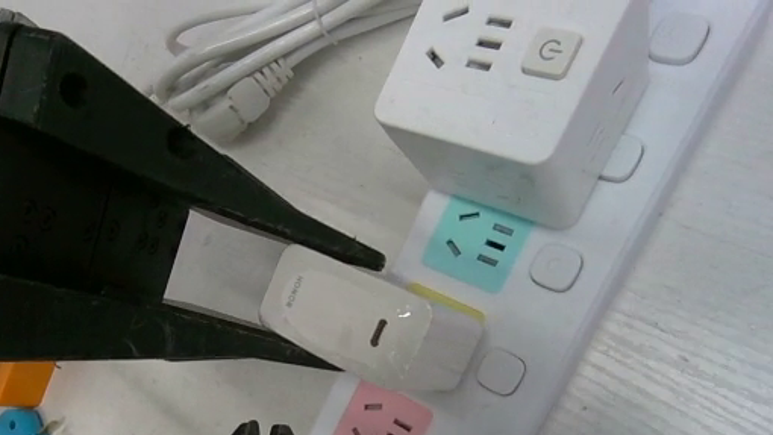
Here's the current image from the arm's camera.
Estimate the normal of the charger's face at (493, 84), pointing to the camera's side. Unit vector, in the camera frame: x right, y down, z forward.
(-0.40, -0.29, -0.87)

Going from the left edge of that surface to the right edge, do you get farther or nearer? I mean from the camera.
Nearer.

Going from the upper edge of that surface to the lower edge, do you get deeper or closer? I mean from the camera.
Closer.

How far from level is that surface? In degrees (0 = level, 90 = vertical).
3°.

